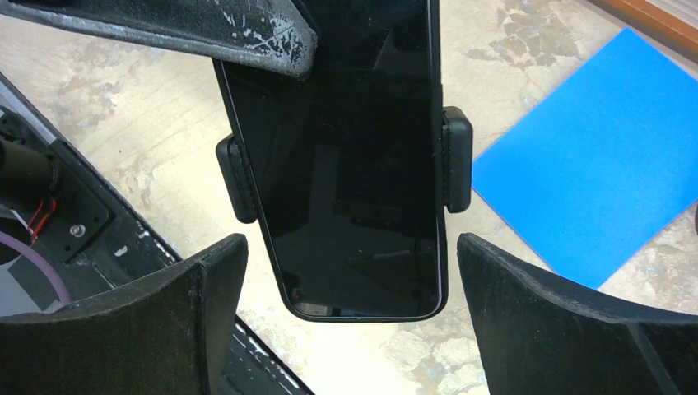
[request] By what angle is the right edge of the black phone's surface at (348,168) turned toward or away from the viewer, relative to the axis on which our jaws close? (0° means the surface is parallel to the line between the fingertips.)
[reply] 5 degrees toward
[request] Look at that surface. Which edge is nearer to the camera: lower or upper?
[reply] upper
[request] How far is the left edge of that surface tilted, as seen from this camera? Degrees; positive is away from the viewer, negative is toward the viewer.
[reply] 7
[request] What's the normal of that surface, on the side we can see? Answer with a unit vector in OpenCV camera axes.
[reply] (-0.11, 0.44, -0.89)
